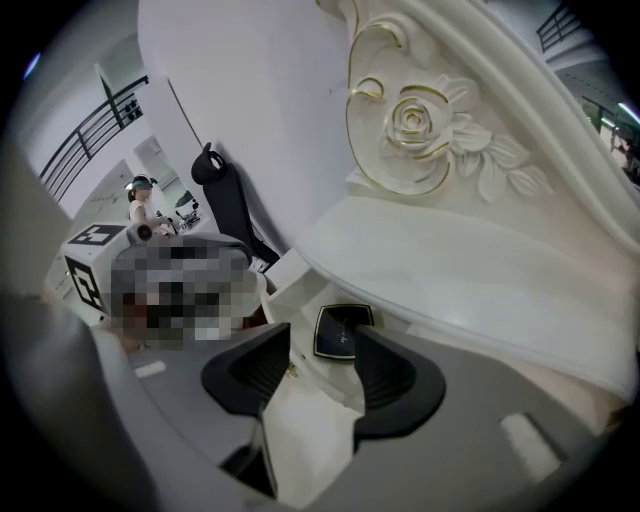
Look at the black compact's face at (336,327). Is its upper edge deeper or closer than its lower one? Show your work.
Normal (right, down, forward): (-0.25, -0.71, -0.66)
Result: Deeper
